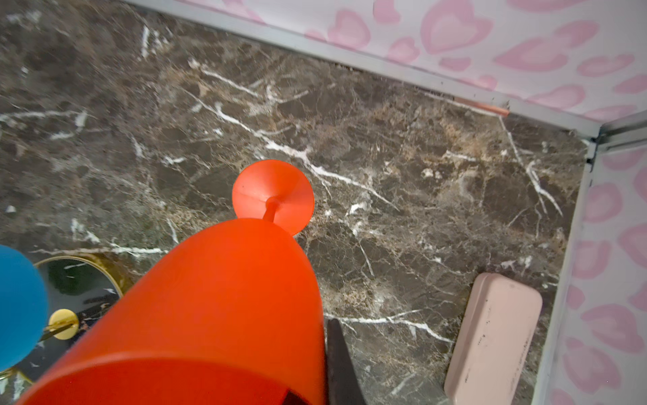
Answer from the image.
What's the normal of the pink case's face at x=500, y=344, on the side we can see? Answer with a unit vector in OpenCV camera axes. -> (0.00, -0.03, -1.00)
